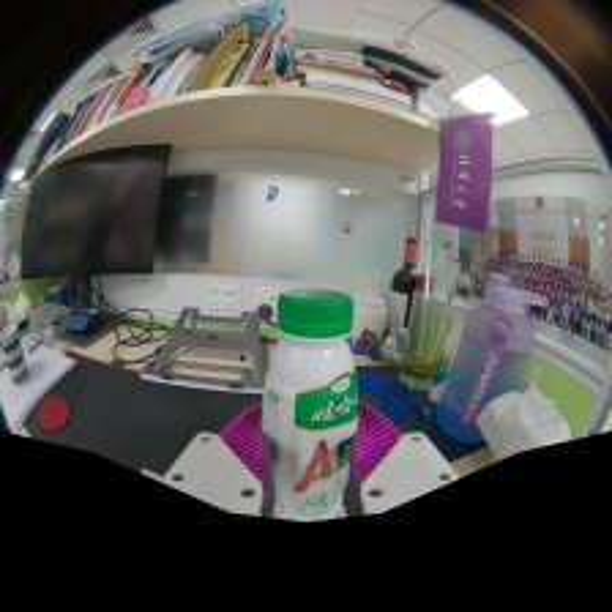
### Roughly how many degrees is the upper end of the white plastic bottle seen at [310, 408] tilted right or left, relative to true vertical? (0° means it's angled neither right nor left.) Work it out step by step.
Ends: upper [314, 290]; lower [306, 520]
Axis, lower to upper (right, down, forward): (0.02, -1.00, -0.03)
Up: (0.09, -0.97, -0.21)
Result: left by 5 degrees

